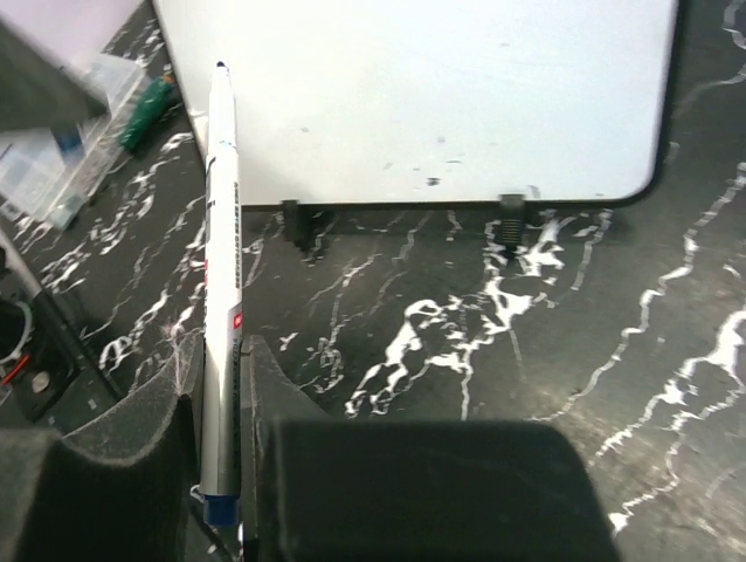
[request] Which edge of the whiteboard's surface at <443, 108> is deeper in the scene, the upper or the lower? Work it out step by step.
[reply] Normal (right, down, forward): [-0.33, 0.55, -0.77]
Result: The lower edge
